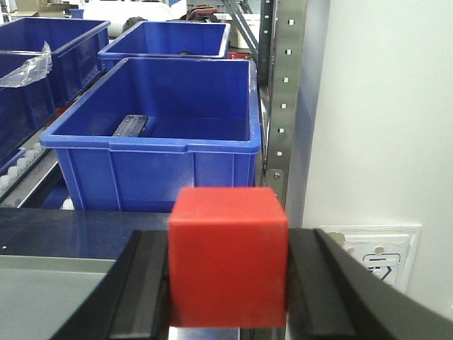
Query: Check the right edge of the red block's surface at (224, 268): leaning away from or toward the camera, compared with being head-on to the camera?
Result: Away
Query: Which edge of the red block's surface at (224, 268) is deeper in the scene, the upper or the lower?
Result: Lower
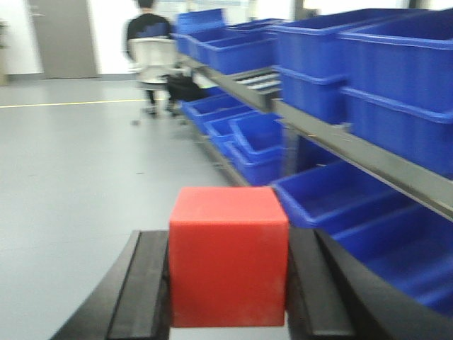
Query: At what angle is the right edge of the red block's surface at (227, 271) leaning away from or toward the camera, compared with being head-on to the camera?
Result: 2° away
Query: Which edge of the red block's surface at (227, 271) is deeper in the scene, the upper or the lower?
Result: Lower
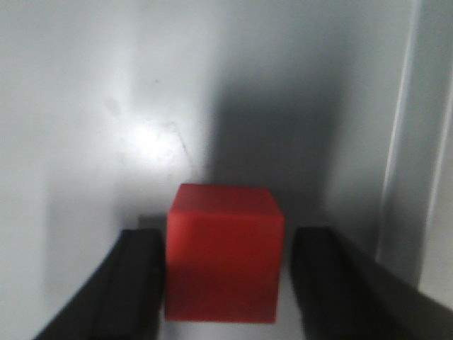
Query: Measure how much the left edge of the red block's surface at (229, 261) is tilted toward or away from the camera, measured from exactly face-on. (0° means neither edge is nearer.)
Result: 1° toward
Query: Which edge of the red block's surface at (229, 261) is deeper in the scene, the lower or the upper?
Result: Lower
